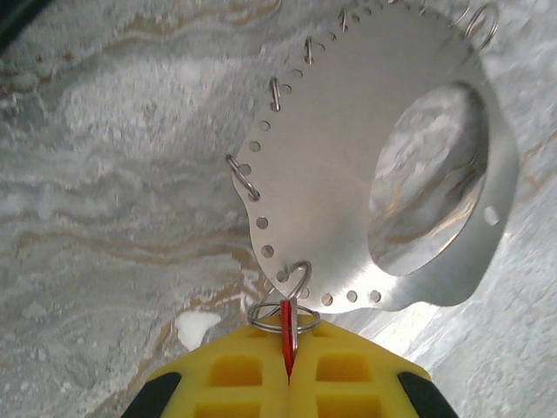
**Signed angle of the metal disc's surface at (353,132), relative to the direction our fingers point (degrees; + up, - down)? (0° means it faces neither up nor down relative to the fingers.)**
30

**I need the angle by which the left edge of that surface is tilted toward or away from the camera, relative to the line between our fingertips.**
toward the camera by 25°

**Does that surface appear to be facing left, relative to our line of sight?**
no

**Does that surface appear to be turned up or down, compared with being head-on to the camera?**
up

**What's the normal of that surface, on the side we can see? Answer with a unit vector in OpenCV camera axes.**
[0.39, -0.08, -0.92]

